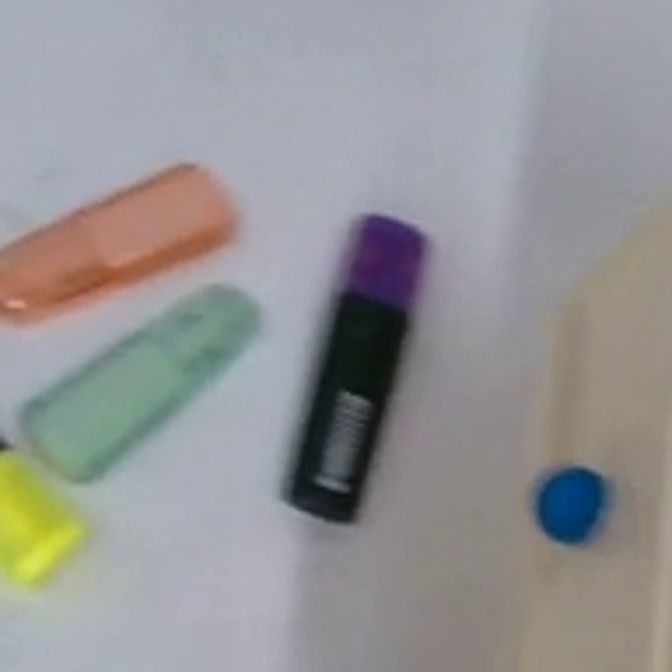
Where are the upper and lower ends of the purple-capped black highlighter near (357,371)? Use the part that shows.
(397,221) and (318,517)
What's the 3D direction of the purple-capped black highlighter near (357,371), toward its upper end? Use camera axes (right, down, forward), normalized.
(0.24, -0.85, 0.47)
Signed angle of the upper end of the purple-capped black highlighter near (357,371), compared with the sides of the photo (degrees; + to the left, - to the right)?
-15
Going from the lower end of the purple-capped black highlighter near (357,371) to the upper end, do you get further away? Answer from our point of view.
yes
